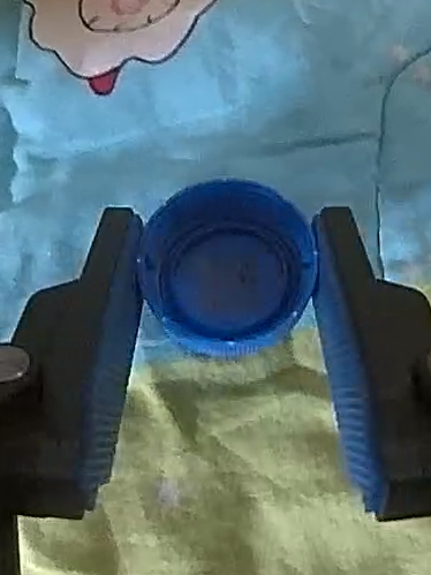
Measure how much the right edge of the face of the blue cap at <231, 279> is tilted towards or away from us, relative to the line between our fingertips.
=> Away by 2 degrees.
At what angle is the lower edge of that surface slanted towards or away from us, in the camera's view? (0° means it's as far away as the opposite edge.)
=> Away by 5 degrees.
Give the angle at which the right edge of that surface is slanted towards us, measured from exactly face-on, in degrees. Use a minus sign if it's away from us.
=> -3
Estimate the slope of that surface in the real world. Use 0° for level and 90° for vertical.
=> 25 degrees.
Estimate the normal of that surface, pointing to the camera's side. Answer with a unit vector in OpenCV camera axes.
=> x=0.02, y=0.10, z=-0.99
